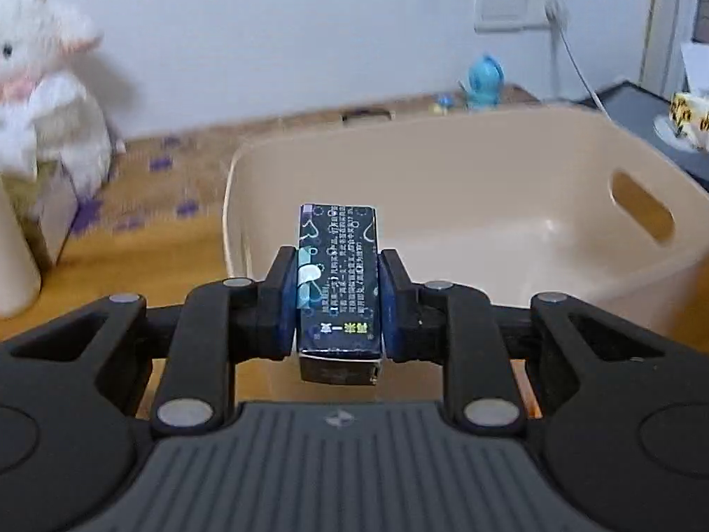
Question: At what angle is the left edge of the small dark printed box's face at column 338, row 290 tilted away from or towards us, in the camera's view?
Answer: 3° towards

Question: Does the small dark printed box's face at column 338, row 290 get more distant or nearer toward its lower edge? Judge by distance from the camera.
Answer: nearer

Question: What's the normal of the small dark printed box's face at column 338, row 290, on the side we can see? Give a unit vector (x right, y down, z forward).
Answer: (0.07, -0.56, -0.82)

